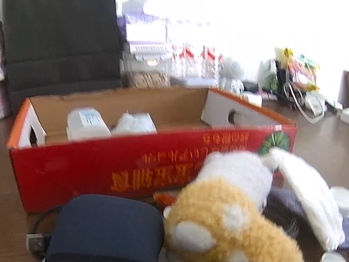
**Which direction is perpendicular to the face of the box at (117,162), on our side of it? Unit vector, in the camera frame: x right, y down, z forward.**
(0.40, 0.36, -0.84)

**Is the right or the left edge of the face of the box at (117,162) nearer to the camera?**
the left edge

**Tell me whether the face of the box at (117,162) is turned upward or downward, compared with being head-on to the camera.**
downward

